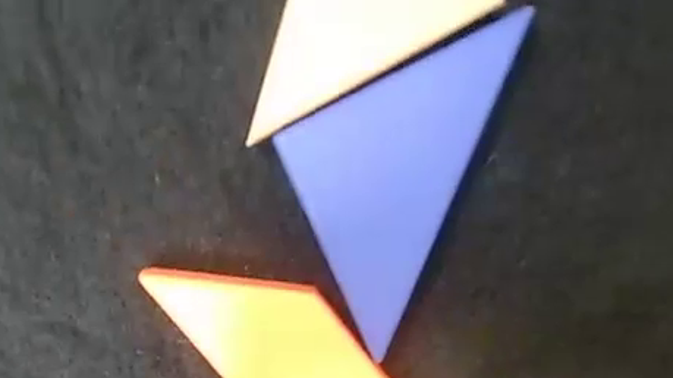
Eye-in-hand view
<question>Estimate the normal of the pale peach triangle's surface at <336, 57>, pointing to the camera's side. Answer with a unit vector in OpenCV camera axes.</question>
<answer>x=-0.07, y=0.07, z=-0.99</answer>
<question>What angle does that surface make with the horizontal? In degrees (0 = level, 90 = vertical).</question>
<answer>7°</answer>
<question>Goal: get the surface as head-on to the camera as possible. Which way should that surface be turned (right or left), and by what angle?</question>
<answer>Turn it 5° right</answer>
